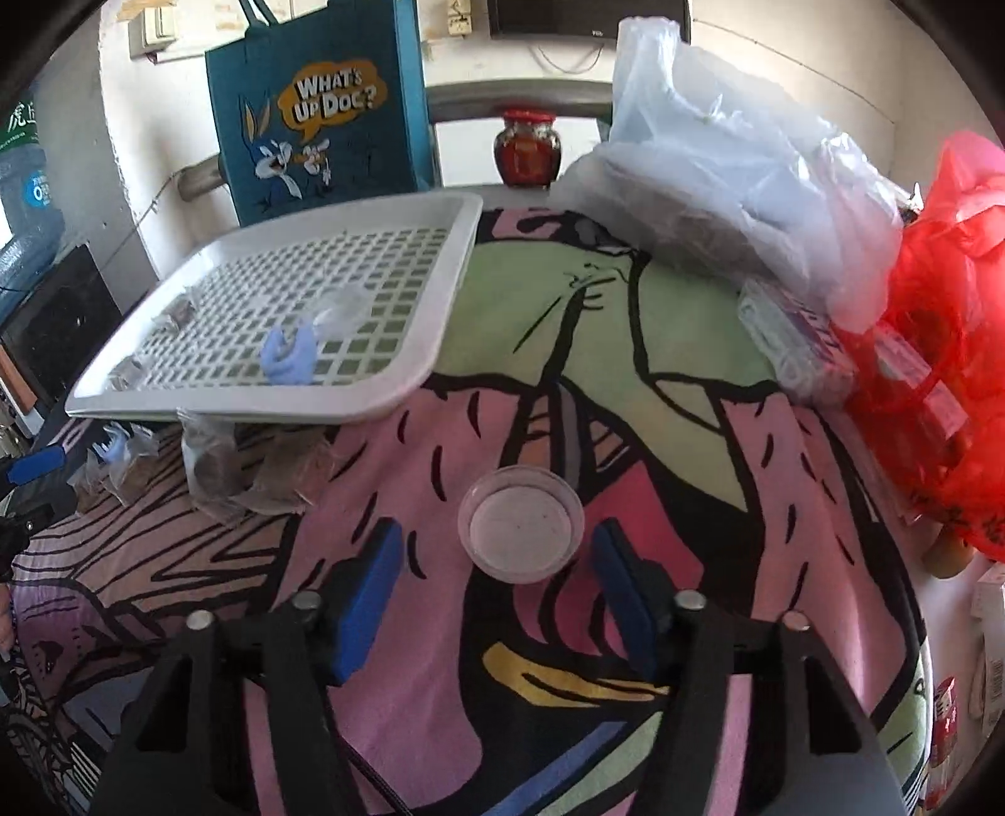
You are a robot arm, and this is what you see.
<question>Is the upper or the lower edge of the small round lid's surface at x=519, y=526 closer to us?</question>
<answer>Lower.</answer>
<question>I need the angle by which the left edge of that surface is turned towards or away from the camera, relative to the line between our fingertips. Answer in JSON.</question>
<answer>{"direction": "away", "degrees": 4}</answer>
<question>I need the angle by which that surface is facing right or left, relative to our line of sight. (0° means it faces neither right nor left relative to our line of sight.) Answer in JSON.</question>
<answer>{"direction": "left", "degrees": 1}</answer>
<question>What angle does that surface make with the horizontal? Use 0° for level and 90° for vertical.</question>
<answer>3 degrees.</answer>
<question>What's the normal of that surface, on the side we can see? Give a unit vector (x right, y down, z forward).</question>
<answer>(-0.05, -0.64, -0.77)</answer>
